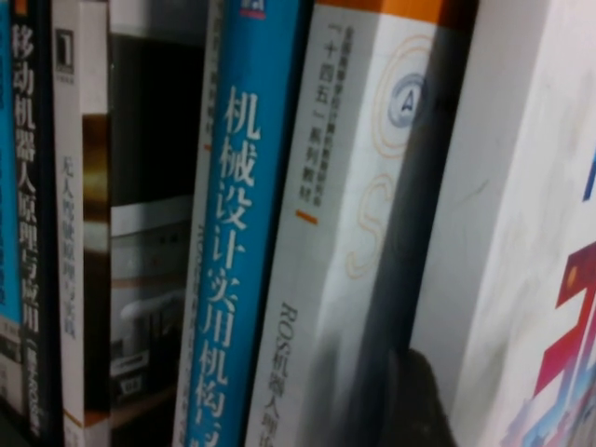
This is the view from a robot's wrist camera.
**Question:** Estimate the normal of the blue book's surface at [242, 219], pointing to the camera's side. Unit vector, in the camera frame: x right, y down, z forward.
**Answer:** x=-0.52, y=0.23, z=-0.82

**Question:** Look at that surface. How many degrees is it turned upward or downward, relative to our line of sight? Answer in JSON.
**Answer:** {"direction": "down", "degrees": 16}

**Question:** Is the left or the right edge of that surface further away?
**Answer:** Left.

